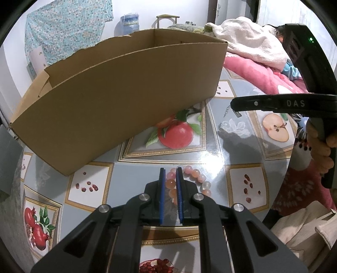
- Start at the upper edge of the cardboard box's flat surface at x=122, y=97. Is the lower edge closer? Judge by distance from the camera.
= no
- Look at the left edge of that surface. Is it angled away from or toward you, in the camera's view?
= toward
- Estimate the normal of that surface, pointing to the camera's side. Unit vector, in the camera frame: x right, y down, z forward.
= x=0.59, y=0.67, z=-0.45
